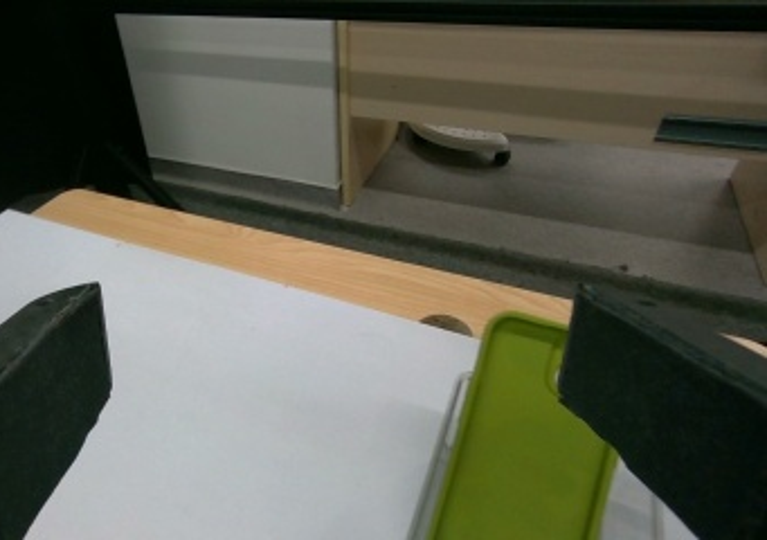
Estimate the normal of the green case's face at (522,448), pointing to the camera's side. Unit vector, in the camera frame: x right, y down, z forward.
[-0.13, -0.20, -0.97]
